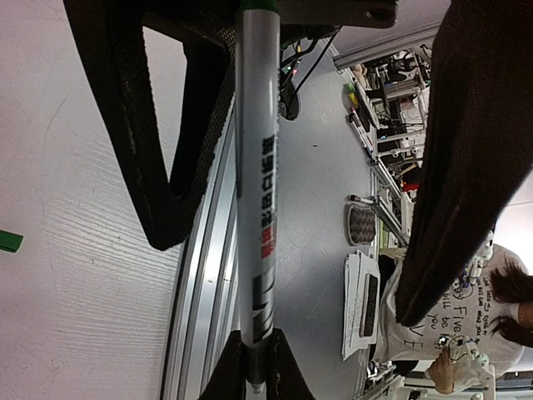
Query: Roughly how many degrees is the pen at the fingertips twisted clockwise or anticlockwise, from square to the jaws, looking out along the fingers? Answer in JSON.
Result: {"direction": "clockwise", "degrees": 1}
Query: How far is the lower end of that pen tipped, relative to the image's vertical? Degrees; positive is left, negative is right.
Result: 0
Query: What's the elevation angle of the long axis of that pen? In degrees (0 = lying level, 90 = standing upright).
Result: 19 deg
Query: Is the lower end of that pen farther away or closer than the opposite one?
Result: farther away
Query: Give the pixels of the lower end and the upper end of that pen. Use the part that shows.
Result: x=255, y=393 and x=258, y=0
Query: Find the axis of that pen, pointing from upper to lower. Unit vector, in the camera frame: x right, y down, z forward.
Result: x=-0.02, y=0.95, z=0.32
